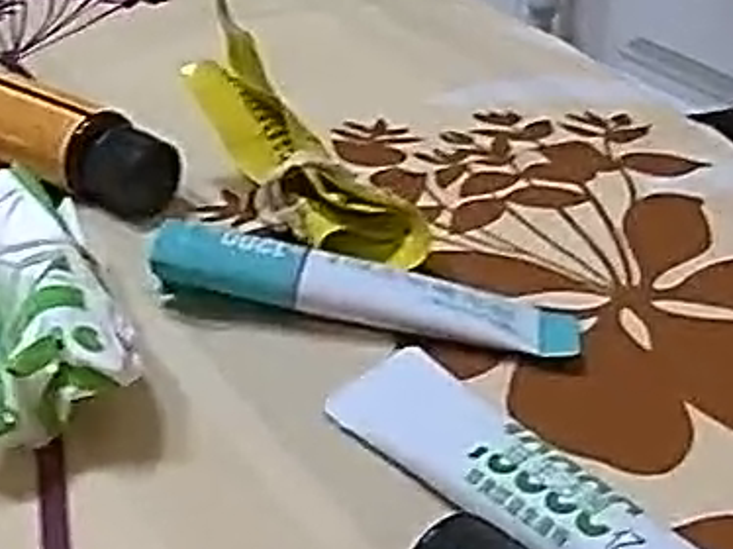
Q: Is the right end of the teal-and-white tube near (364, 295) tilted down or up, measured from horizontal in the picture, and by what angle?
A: 13 deg down.
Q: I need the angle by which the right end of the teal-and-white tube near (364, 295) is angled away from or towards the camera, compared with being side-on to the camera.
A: 2 deg towards.
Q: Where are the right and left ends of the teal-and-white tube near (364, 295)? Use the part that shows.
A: (581, 347) and (145, 248)
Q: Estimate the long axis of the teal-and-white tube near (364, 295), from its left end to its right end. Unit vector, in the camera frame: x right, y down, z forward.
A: x=0.98, y=0.22, z=-0.04
